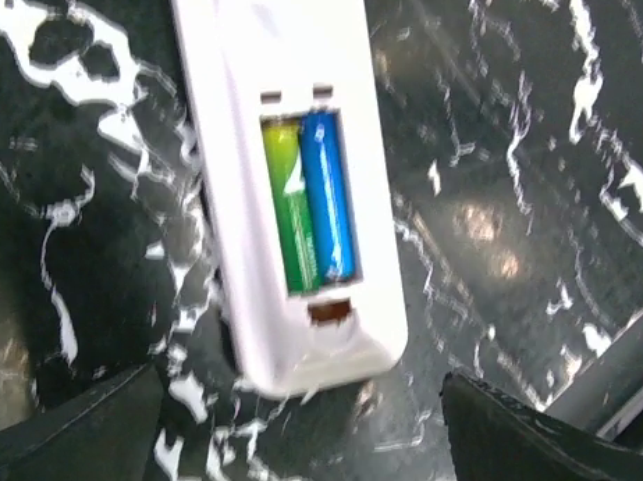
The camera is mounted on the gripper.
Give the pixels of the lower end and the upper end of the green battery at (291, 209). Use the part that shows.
(305, 293) and (277, 122)
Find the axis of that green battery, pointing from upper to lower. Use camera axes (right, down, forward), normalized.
x=0.16, y=0.99, z=0.01
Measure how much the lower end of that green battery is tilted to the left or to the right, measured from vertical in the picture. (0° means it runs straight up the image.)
to the right by 9°
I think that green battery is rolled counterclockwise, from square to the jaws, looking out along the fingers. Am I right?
yep
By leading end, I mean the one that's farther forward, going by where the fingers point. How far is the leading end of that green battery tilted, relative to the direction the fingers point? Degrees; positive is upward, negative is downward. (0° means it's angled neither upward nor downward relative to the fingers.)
48
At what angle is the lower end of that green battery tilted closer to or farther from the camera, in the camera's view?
closer to the camera by 3°
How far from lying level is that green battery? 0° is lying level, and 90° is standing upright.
3°
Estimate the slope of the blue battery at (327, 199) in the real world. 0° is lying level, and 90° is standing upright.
2°
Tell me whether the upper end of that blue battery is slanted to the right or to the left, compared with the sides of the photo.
to the left
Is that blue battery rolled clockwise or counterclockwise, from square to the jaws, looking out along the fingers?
counterclockwise
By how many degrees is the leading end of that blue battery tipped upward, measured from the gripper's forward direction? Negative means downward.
49
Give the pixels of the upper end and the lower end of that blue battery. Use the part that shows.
(314, 113) and (340, 281)
